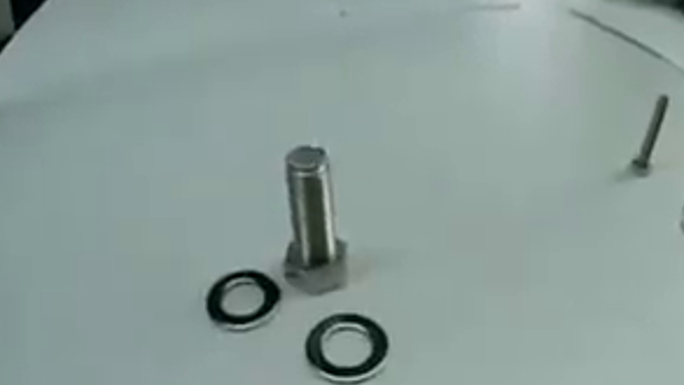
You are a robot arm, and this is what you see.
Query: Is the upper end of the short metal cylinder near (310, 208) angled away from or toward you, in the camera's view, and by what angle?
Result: Toward by 40 deg.
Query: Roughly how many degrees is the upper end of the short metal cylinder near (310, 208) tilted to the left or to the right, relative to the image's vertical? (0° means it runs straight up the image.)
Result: Left by 5 deg.
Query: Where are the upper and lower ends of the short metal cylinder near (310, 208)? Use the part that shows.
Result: (305, 147) and (316, 268)
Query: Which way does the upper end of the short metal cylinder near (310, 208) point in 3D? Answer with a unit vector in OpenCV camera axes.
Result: [-0.03, -0.79, -0.61]
